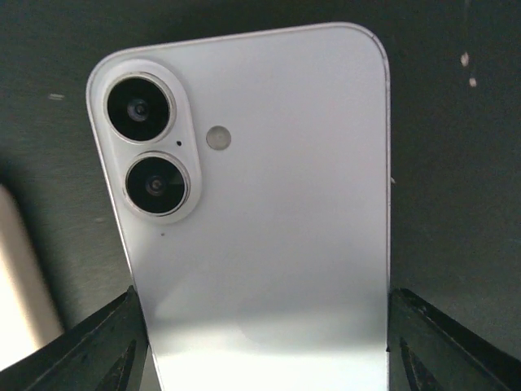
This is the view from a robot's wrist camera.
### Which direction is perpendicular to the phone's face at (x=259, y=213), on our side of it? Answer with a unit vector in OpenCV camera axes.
(0.02, 0.27, -0.96)

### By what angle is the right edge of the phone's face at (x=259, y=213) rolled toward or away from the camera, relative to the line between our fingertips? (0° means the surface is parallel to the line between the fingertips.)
away by 2°

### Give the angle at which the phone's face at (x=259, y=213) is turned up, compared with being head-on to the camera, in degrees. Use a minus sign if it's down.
-19

